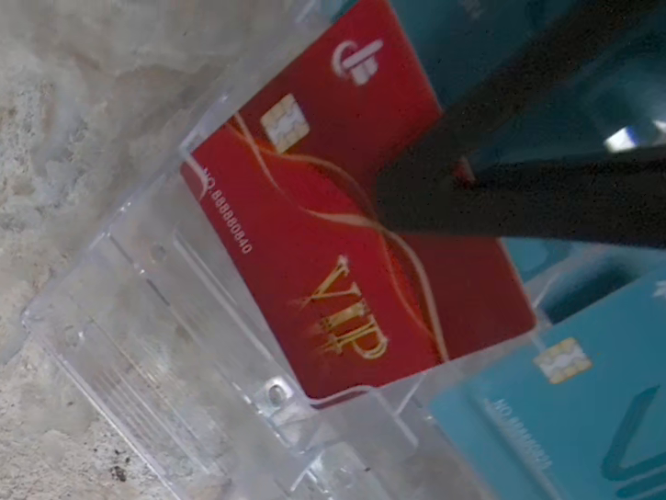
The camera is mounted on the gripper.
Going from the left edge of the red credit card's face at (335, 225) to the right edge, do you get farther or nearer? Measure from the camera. Nearer
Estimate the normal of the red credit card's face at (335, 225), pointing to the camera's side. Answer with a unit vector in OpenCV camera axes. x=-0.37, y=0.29, z=-0.88
